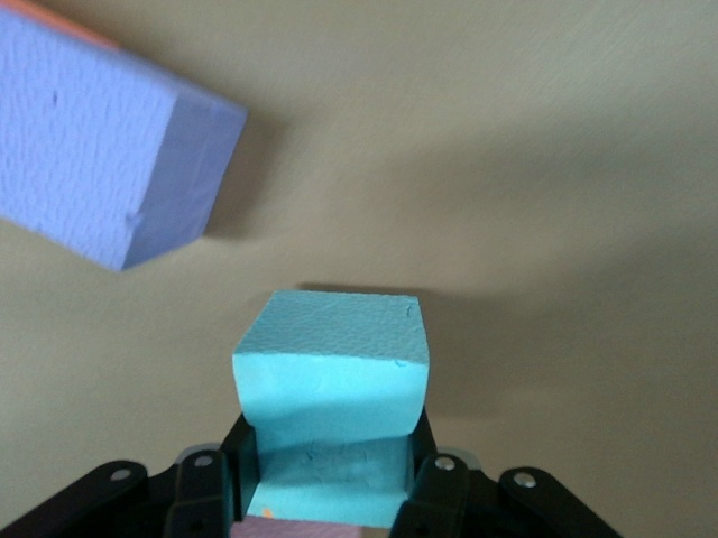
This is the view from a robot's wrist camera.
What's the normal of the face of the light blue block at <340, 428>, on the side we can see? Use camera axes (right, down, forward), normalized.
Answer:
[-0.05, 0.29, -0.96]
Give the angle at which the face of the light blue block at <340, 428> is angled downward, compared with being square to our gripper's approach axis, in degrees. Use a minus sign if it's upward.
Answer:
12
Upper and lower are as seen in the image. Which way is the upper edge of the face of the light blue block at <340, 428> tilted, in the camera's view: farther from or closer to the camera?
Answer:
closer
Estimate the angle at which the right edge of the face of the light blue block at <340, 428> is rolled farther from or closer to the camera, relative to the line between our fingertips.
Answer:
3° closer
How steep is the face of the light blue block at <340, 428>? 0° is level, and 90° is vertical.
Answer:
4°
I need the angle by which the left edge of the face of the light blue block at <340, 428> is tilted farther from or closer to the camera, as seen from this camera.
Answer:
6° farther
